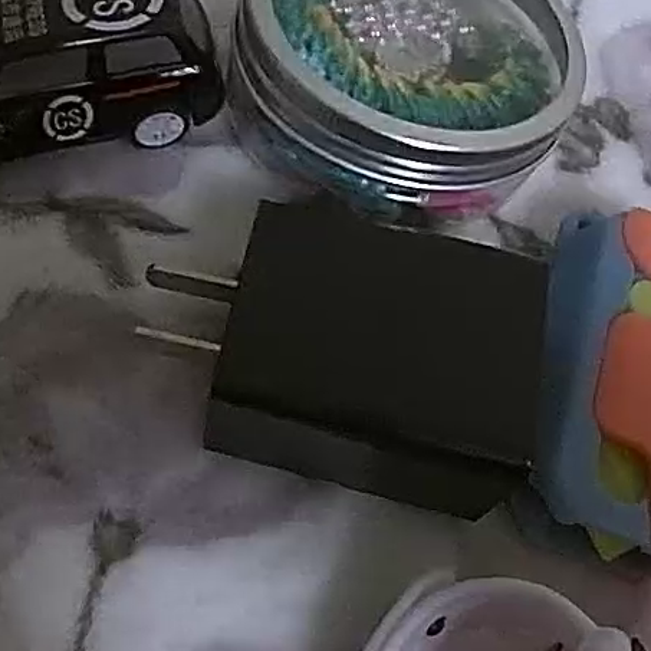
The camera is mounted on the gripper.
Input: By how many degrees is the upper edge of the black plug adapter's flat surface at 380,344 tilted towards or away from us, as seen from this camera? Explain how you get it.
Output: Normal (right, down, forward): [0.12, -0.45, -0.89]
Result: Away by 26 degrees.
